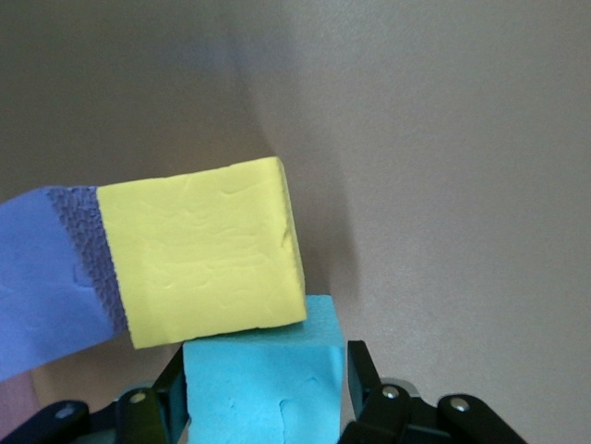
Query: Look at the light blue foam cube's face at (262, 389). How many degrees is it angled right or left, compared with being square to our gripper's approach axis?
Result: 0°
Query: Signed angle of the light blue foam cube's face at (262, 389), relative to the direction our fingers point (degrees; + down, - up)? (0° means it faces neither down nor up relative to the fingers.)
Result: 0
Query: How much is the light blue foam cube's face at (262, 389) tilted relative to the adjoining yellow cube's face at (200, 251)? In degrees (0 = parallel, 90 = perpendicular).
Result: 2°
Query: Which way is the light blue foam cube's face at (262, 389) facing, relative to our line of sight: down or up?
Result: down
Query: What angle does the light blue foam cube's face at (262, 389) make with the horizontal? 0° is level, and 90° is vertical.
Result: 1°
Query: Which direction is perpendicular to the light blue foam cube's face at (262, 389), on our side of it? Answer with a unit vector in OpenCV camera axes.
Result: x=0.00, y=0.11, z=-0.99
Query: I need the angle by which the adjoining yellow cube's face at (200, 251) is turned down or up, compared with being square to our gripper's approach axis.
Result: 2° up
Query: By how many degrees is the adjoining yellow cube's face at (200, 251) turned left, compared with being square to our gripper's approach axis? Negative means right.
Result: 0
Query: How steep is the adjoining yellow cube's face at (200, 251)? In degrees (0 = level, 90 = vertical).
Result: 1°
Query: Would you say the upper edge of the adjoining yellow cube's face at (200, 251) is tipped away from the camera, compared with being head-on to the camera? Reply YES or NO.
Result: NO
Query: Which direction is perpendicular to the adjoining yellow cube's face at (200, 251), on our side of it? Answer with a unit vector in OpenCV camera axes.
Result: x=0.00, y=0.08, z=-1.00
